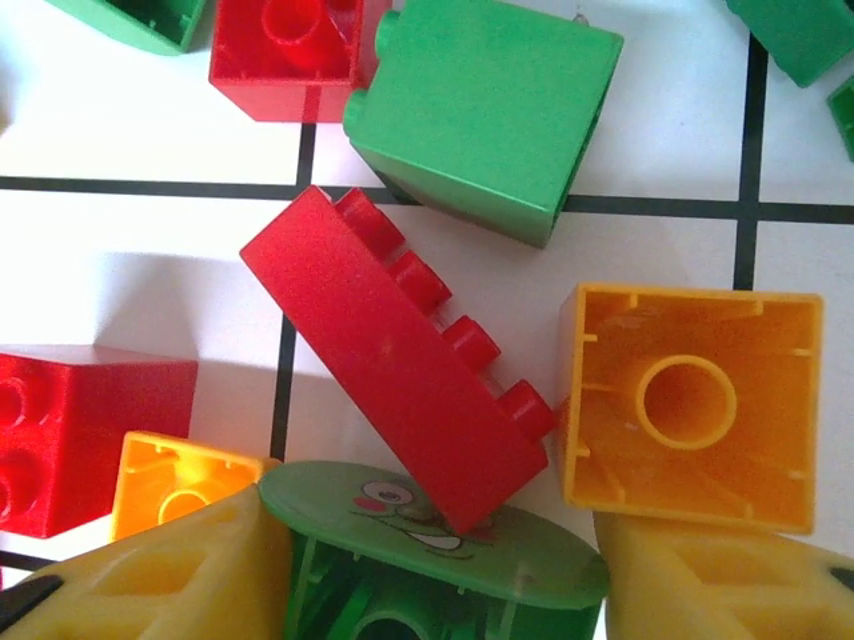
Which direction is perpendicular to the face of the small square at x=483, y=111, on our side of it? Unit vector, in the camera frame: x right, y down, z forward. (-0.17, -0.03, -0.98)
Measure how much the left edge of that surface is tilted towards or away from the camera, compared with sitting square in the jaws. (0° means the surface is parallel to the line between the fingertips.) away from the camera by 9 degrees
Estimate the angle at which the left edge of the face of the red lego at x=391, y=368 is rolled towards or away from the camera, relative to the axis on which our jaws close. away from the camera by 9 degrees
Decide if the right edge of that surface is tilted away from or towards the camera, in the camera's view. towards the camera
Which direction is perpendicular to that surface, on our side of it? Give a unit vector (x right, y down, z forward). (-0.17, -0.05, -0.98)
